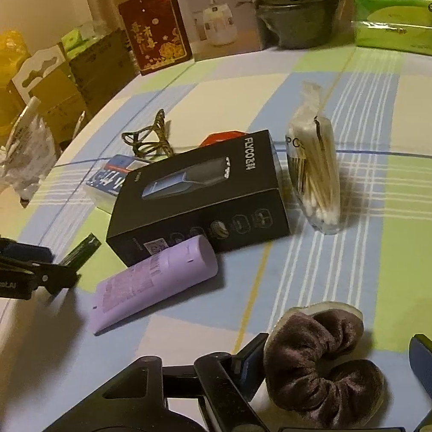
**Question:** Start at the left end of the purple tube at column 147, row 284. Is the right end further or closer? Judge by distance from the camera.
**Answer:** Closer.

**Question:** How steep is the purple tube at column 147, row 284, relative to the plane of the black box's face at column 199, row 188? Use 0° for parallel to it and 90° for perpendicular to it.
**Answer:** 11°.

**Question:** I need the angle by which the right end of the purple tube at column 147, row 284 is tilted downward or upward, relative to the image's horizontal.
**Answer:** 28° up.

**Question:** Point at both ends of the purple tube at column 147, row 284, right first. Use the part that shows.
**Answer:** column 213, row 251 and column 83, row 319

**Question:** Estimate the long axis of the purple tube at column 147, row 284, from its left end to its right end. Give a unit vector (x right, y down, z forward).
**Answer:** x=0.86, y=-0.41, z=-0.31

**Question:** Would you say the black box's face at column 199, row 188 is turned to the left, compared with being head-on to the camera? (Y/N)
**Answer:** Y

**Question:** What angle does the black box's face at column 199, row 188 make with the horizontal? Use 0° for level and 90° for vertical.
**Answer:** 2°.

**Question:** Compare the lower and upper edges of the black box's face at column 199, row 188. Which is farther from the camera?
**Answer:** Upper.

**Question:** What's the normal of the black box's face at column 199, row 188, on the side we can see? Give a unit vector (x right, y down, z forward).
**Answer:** x=-0.33, y=-0.68, z=-0.65

